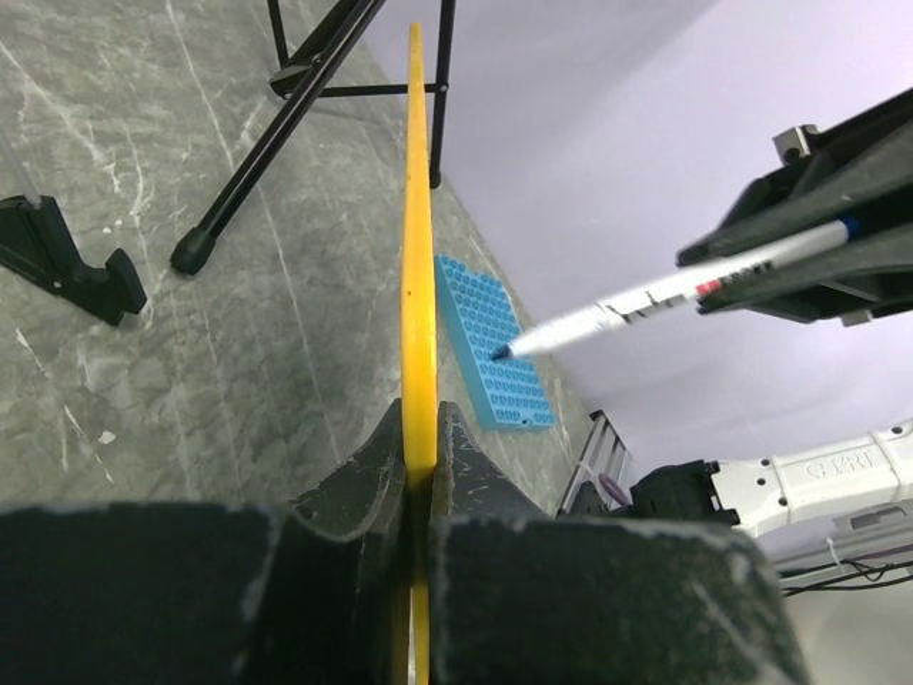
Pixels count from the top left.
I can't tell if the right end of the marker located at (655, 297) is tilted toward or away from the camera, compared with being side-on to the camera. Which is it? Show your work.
Ends: right (858, 225); left (490, 356)
Axis, left to right (right, down, forward): [0.92, -0.32, 0.22]
Result: away from the camera

